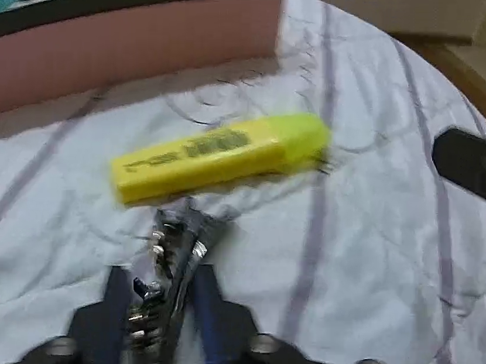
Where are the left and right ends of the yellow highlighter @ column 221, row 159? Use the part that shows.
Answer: column 111, row 186 and column 331, row 132
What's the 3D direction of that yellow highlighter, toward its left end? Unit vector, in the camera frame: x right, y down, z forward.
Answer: (-0.90, 0.24, -0.36)
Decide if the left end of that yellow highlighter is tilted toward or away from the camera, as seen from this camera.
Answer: toward the camera
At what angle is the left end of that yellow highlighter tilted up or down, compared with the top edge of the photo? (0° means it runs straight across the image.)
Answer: down by 14°
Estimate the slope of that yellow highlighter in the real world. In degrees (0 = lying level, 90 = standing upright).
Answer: 2°
